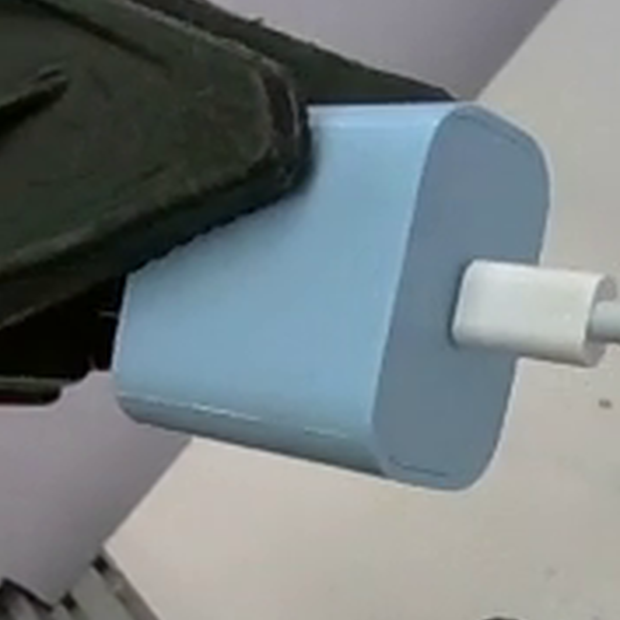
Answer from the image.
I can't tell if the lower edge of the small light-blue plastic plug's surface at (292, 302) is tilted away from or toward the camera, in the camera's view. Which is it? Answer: Toward
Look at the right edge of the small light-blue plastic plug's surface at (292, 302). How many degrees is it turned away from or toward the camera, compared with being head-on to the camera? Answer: Toward by 36°
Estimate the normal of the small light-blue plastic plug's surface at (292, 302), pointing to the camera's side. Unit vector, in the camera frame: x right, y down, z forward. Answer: (-0.57, -0.16, -0.81)
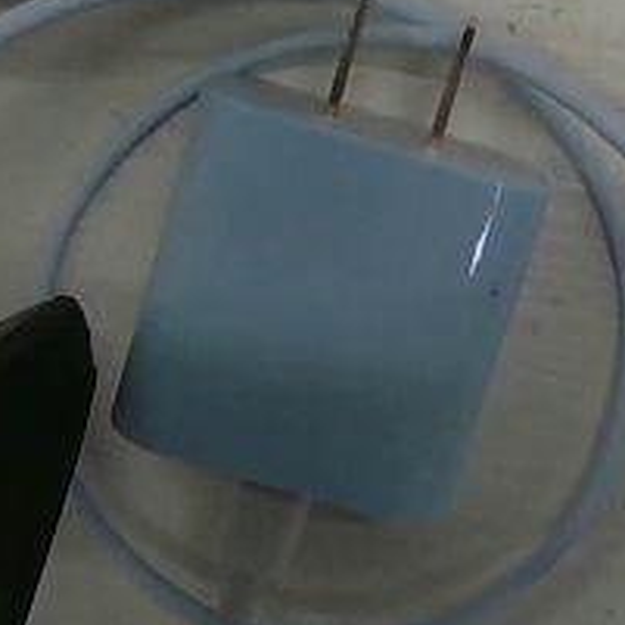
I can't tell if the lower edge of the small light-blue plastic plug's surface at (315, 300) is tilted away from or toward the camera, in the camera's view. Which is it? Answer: Away
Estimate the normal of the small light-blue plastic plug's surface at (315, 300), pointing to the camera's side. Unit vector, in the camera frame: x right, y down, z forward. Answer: (-0.14, 0.23, -0.96)
